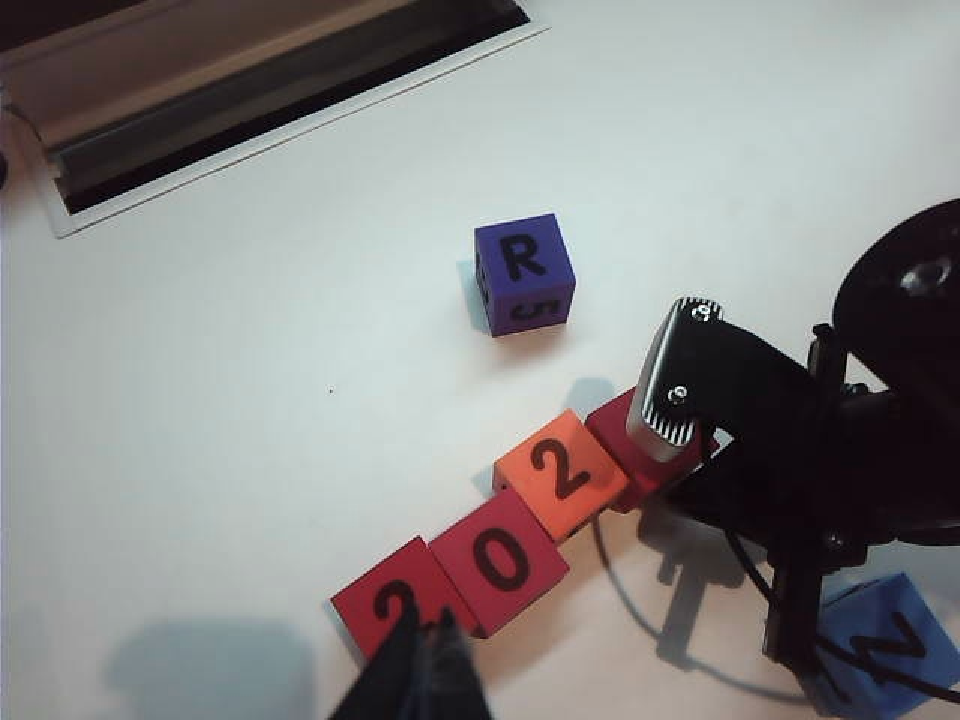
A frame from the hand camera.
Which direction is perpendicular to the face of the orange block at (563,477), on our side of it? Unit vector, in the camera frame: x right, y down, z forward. [0.01, -0.42, -0.91]
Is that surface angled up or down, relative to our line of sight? Up
